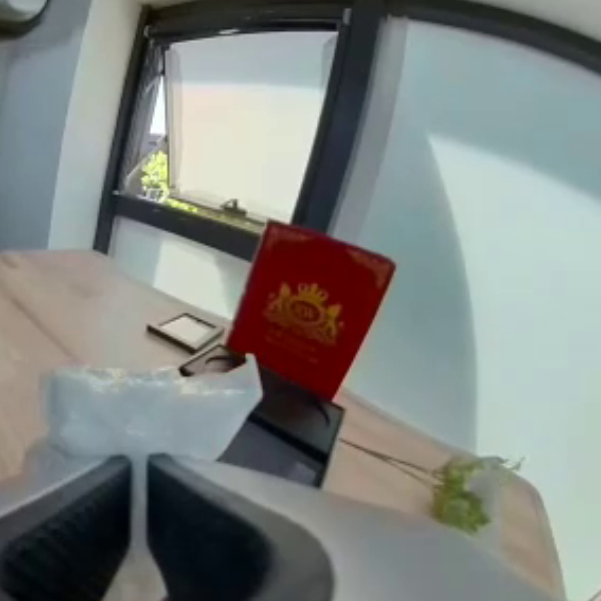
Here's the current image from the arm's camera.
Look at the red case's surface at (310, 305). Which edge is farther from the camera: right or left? Left
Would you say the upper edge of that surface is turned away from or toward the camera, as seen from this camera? Toward
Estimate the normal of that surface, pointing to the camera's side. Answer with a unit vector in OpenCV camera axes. x=-0.19, y=0.19, z=-0.96
